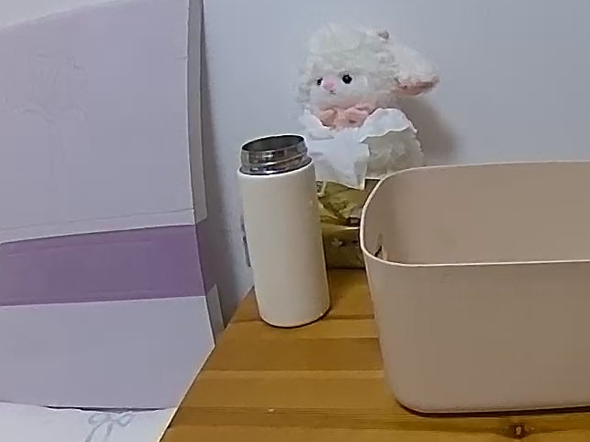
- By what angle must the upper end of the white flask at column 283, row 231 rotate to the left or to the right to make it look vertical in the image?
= turn it 7 deg right
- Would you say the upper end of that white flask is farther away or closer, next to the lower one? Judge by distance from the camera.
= closer
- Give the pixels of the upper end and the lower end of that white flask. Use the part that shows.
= column 273, row 136 and column 297, row 326
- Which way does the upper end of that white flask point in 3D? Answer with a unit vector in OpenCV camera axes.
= (-0.12, -0.93, -0.33)
